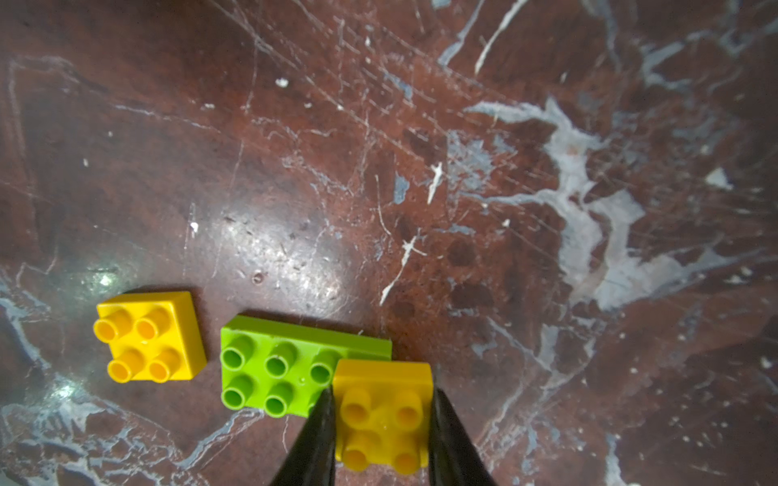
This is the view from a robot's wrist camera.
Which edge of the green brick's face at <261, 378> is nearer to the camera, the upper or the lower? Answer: Upper
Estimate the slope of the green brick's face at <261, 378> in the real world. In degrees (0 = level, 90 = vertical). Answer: 5°
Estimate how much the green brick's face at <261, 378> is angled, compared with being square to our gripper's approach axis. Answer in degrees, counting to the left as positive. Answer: 4
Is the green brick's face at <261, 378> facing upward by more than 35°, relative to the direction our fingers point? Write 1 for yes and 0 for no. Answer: 0
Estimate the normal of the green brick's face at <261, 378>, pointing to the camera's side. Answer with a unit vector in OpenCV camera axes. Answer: x=-0.05, y=0.17, z=-0.98
